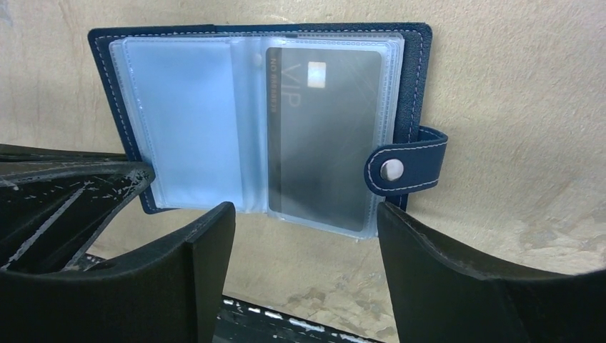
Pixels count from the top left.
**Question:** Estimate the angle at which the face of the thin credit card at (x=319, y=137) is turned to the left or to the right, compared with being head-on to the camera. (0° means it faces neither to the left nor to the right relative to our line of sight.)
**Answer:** 17° left

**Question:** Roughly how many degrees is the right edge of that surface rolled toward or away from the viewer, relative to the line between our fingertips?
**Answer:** 18° toward

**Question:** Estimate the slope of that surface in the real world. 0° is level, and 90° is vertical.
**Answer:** 3°

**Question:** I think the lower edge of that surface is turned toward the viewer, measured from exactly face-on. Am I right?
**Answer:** no

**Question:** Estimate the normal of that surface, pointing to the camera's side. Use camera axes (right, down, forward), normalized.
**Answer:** x=-0.32, y=0.35, z=-0.88

